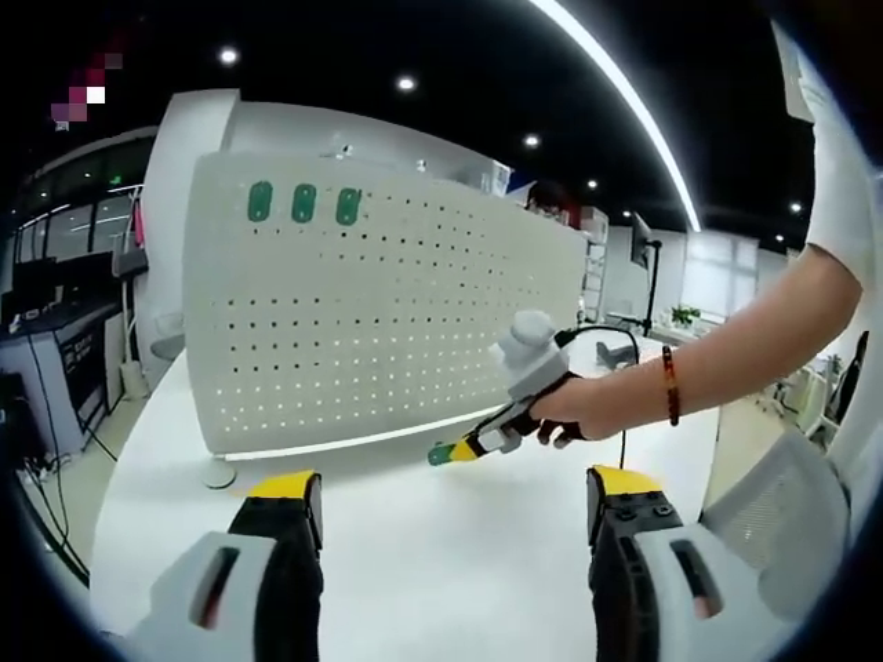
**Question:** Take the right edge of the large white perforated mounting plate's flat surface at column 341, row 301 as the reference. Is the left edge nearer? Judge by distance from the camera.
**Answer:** Yes

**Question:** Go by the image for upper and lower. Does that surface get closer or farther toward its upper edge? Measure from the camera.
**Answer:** Closer

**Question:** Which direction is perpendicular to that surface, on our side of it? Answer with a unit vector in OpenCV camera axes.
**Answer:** (0.55, 0.24, -0.80)

